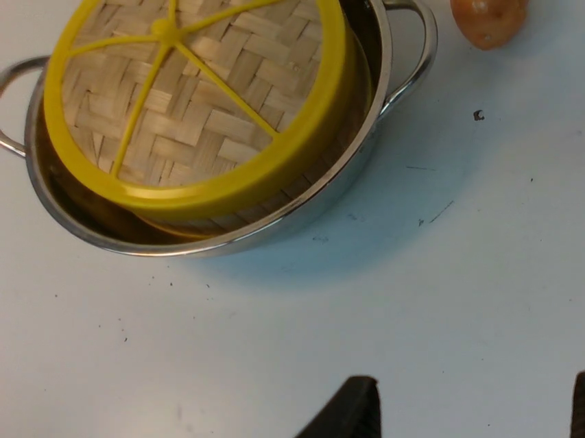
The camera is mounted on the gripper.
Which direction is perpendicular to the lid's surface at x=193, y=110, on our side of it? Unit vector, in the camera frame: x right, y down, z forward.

[-0.32, -0.14, -0.94]

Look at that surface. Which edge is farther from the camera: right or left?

Left.

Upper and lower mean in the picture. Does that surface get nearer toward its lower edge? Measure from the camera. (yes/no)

Yes.

